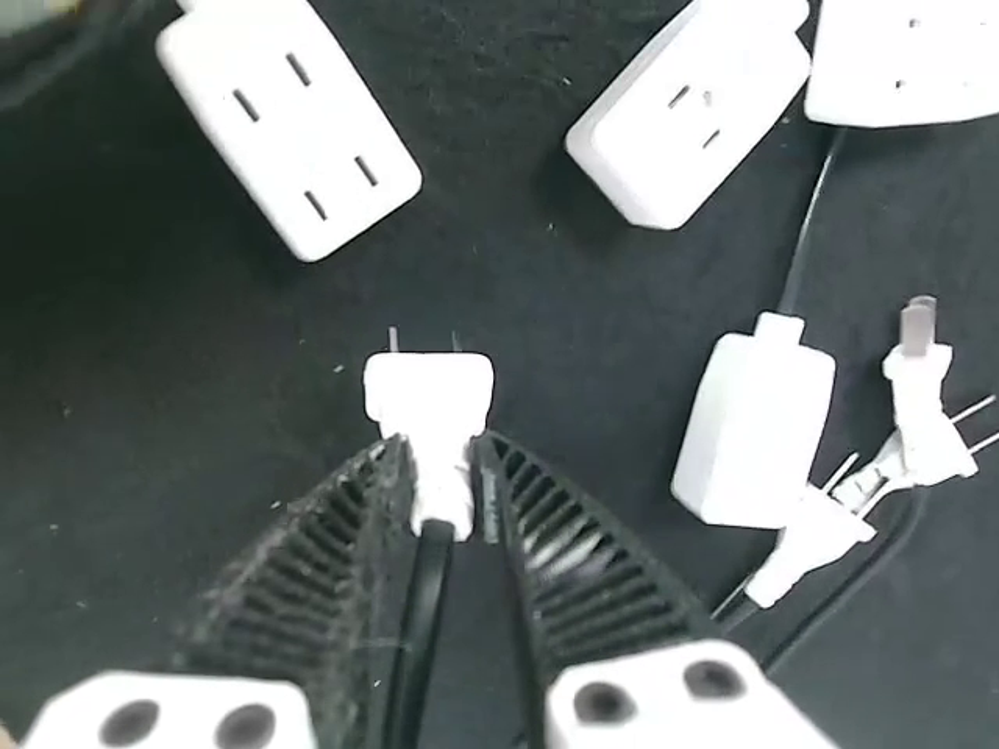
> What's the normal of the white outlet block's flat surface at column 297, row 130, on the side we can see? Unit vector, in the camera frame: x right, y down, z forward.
[0.21, 0.28, -0.94]
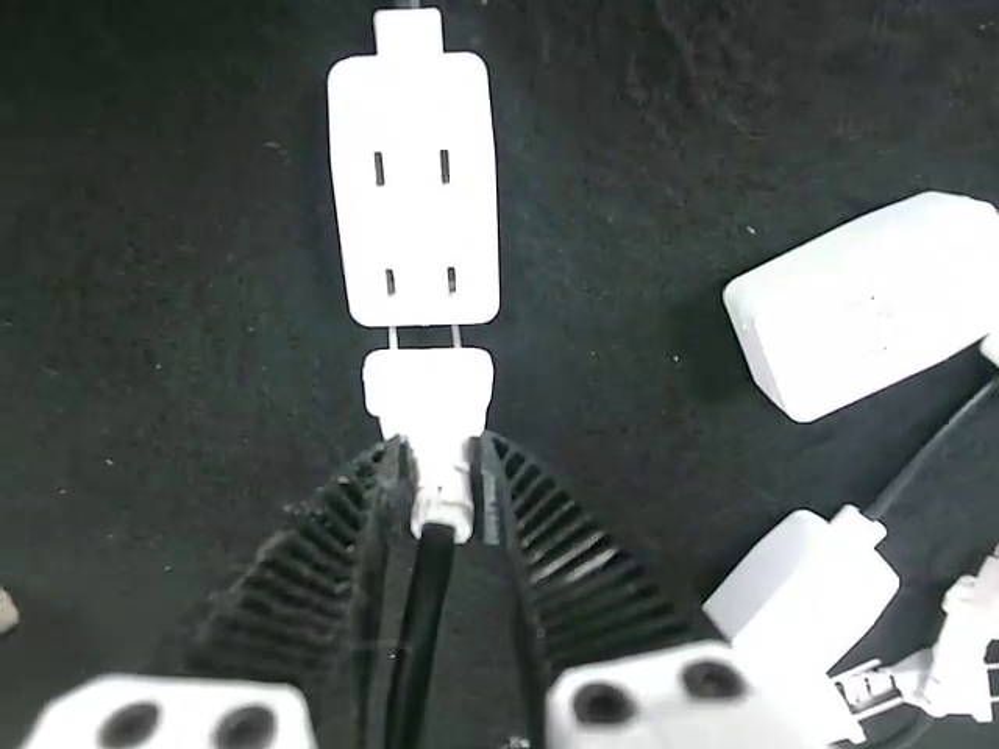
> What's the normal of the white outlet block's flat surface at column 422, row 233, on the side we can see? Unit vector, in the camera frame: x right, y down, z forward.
[0.01, 0.48, -0.88]
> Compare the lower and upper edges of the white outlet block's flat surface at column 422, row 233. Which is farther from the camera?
the lower edge
